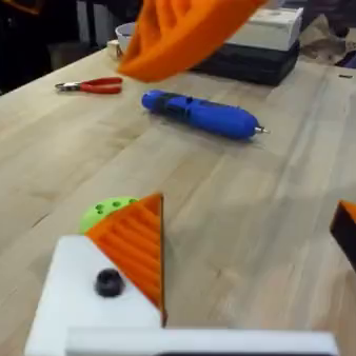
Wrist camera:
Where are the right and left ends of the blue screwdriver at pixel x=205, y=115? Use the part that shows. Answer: x=268, y=133 and x=142, y=97
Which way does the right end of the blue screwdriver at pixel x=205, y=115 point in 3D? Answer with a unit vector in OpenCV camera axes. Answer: [0.81, 0.33, -0.49]
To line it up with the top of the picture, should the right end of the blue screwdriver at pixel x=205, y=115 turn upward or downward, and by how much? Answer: turn it up by 16 degrees
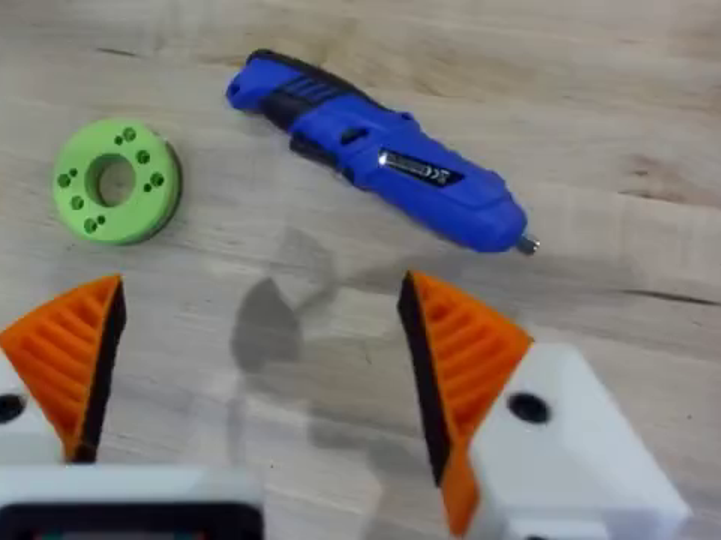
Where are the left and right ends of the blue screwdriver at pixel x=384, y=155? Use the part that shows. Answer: x=243, y=60 and x=532, y=254
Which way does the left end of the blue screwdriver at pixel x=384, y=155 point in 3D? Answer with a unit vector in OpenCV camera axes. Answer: [-0.80, -0.60, 0.05]
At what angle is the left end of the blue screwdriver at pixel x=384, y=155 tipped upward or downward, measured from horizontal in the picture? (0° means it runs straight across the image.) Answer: up by 34 degrees
